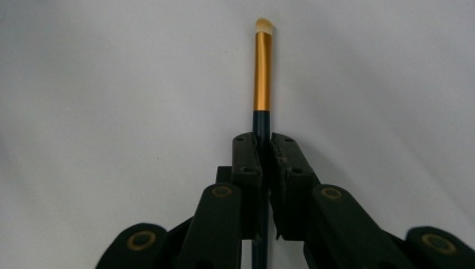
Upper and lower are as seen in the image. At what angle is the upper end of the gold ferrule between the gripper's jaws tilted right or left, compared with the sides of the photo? 2 deg right.
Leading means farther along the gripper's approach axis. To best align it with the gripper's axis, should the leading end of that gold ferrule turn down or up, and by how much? Turn it 71 deg down.
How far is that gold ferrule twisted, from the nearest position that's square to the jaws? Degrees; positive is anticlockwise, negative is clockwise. -2
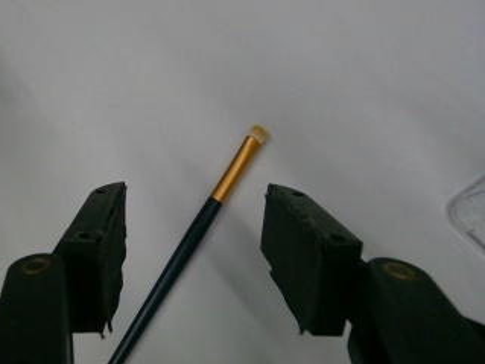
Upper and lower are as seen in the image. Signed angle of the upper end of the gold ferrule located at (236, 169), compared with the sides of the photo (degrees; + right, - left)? 32
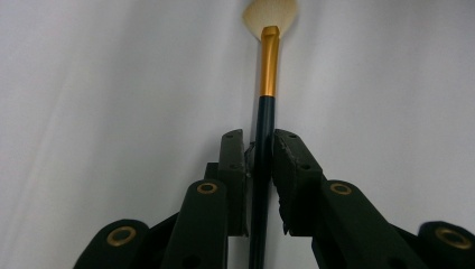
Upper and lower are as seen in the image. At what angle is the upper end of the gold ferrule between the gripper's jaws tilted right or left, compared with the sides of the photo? 3 deg right.
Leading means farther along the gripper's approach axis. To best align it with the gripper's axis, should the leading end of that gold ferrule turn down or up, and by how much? Turn it 65 deg down.
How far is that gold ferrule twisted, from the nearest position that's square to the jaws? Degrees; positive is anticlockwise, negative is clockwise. -4
